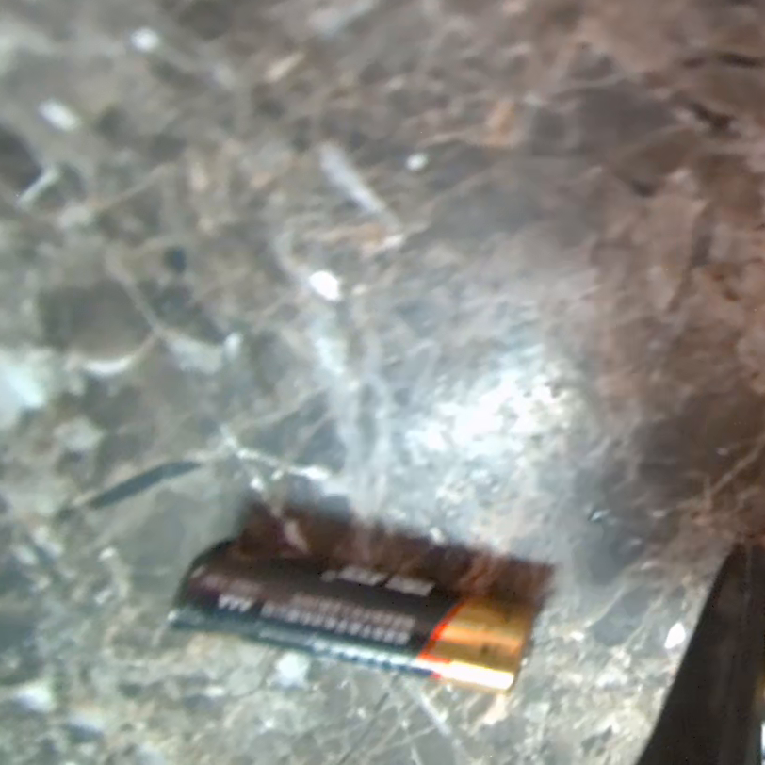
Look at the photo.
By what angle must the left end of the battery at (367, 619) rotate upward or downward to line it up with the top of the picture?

turn it 13 degrees down

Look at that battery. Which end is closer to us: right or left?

right

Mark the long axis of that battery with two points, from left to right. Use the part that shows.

(183, 578) and (524, 654)

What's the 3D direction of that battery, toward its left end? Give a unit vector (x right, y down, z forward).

x=-0.90, y=-0.33, z=0.29

